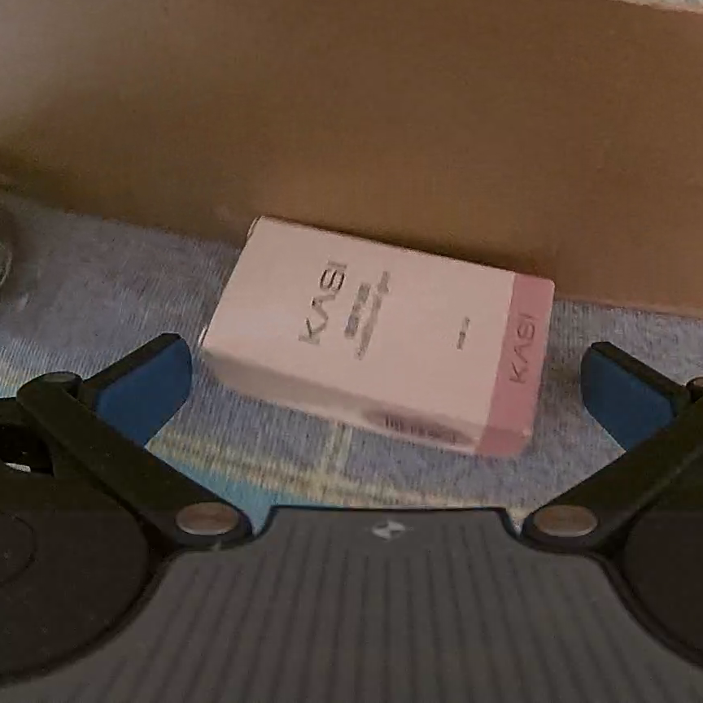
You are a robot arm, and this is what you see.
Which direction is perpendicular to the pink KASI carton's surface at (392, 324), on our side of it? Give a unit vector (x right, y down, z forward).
(-0.01, -0.36, -0.93)

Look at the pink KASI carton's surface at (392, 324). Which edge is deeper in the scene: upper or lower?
upper

